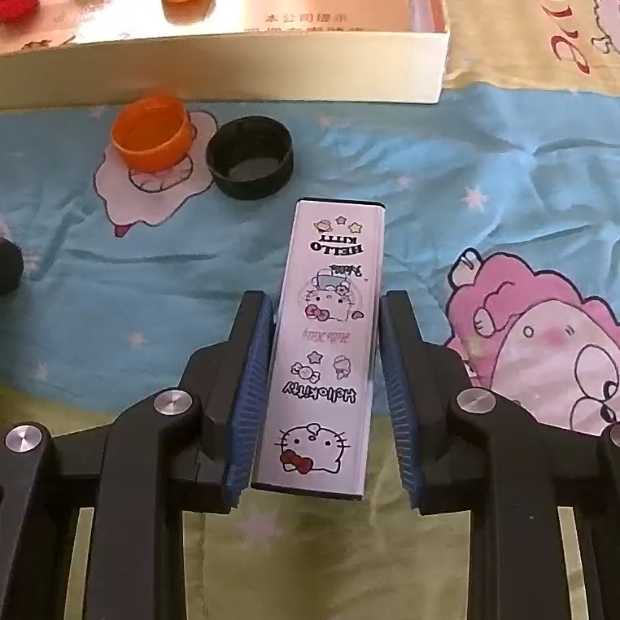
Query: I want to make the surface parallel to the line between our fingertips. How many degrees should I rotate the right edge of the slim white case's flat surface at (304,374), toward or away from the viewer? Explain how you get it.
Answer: Normal (right, down, forward): (-0.04, -0.36, -0.93)
Line between the fingertips: (1.00, 0.01, -0.03)
Result: turn it 1° away from the viewer
